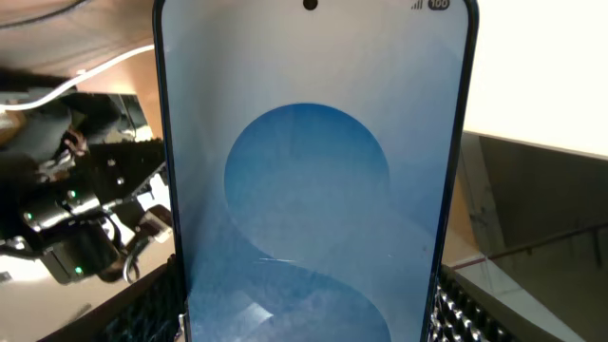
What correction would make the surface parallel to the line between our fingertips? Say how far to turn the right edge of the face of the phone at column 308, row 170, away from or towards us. Turn it away from us by 2 degrees.
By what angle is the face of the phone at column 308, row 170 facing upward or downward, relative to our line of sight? Down by 16 degrees.
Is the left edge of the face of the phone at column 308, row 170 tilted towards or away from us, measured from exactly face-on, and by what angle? Away by 2 degrees.
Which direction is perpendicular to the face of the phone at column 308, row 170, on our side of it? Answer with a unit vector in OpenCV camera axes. x=-0.05, y=0.28, z=-0.96
